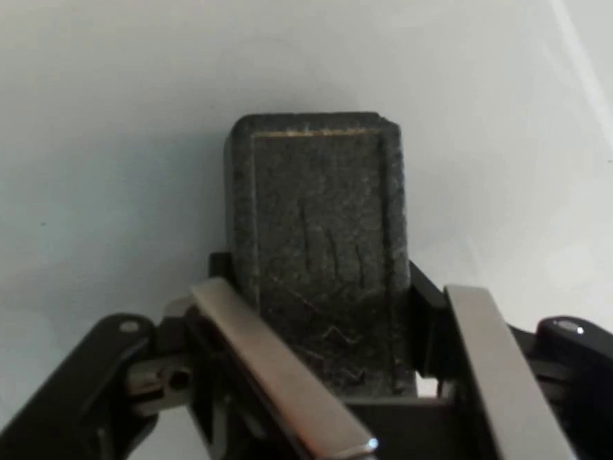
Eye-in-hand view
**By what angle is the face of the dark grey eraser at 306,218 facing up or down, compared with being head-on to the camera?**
Up by 5 degrees.

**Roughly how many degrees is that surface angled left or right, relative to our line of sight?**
Right by 13 degrees.

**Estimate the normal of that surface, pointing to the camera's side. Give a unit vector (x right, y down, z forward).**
(0.22, -0.07, -0.97)

